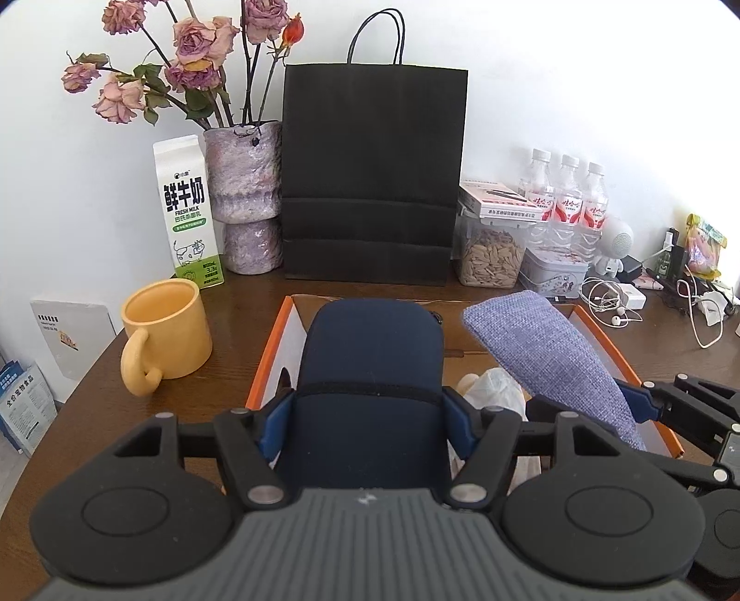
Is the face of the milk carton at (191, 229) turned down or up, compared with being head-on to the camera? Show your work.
Normal (right, down, forward): x=0.59, y=0.42, z=-0.69
Result: down
